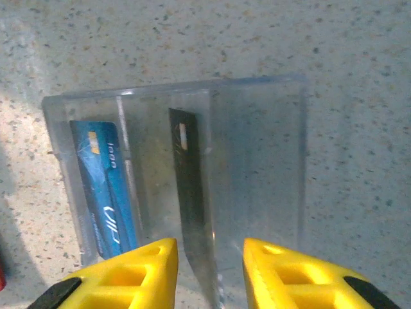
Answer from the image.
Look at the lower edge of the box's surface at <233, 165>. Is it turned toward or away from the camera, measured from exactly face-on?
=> Away
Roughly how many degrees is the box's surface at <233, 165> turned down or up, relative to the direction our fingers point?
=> 12 degrees up
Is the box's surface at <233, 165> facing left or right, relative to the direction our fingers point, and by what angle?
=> 2 degrees right
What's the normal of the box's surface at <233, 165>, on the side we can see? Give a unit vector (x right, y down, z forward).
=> x=0.02, y=0.24, z=-0.97
